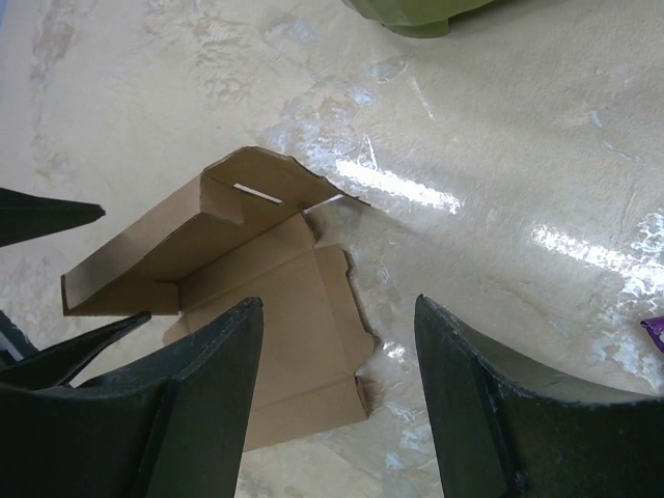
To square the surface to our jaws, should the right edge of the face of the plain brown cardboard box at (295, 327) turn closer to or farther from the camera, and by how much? Turn it farther from the camera by 29 degrees
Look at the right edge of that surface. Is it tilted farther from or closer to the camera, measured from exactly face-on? Closer
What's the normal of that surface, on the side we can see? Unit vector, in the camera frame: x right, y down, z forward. [-0.50, -0.09, -0.86]
